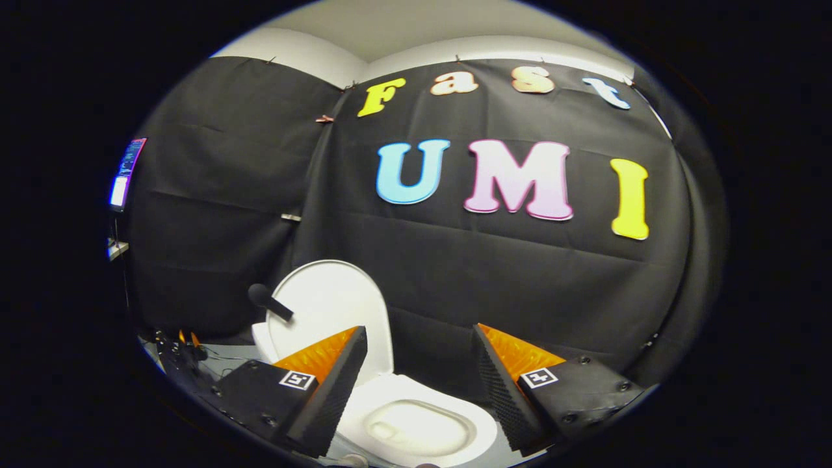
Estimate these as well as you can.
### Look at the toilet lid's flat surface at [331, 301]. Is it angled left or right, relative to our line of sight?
Right

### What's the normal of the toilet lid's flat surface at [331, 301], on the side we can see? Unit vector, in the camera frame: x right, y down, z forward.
(0.87, -0.16, -0.47)

